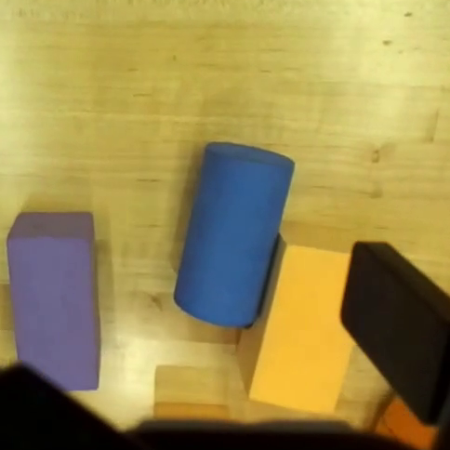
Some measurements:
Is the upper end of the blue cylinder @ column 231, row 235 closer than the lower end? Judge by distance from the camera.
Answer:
Yes
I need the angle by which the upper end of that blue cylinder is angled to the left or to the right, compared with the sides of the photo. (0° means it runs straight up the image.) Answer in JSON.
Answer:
{"direction": "right", "degrees": 12}
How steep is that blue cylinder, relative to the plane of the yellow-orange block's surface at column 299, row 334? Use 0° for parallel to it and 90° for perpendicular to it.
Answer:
0°
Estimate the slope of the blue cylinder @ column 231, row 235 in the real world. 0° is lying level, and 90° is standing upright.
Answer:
1°
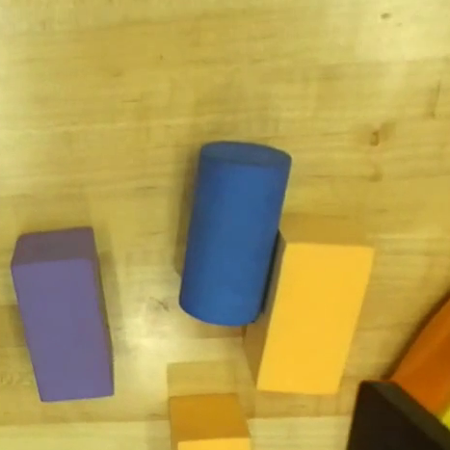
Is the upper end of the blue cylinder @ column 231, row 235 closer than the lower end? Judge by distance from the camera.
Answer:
Yes
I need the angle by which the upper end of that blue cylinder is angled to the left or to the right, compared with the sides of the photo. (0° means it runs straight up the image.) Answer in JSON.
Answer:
{"direction": "right", "degrees": 8}
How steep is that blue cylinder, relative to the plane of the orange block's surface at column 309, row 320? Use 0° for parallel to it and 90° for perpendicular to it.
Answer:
1°
